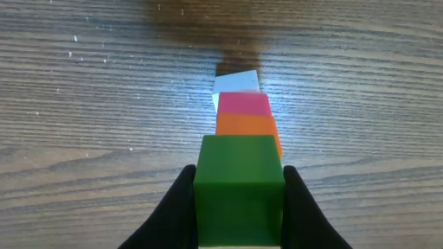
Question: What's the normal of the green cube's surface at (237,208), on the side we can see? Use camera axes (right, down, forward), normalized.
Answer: (-0.07, 0.28, -0.96)

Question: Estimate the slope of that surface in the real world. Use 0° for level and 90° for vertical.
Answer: 14°

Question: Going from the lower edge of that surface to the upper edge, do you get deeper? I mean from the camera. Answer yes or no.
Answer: No

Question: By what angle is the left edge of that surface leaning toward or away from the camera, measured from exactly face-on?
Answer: Away by 1°

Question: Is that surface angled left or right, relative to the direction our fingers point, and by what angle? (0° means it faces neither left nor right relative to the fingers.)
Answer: 0°

